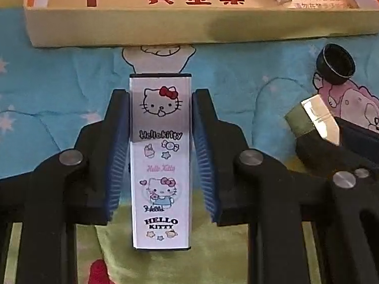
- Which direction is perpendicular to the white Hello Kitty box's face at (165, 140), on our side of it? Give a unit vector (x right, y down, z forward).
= [0.14, -0.07, -0.99]
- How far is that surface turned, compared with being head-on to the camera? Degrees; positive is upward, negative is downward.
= 4
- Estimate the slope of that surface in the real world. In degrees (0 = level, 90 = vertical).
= 18 deg
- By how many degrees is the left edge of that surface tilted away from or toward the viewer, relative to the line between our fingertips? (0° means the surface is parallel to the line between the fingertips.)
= 2 deg toward
